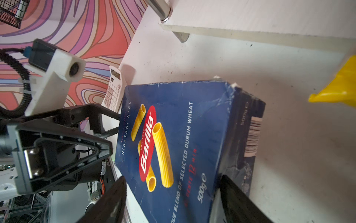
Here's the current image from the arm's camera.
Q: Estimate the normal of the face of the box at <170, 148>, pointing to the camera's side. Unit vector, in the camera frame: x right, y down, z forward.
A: [-0.73, -0.11, -0.67]
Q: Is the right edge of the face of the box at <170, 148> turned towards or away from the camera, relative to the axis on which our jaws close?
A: towards
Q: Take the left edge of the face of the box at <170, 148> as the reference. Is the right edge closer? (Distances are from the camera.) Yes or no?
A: yes
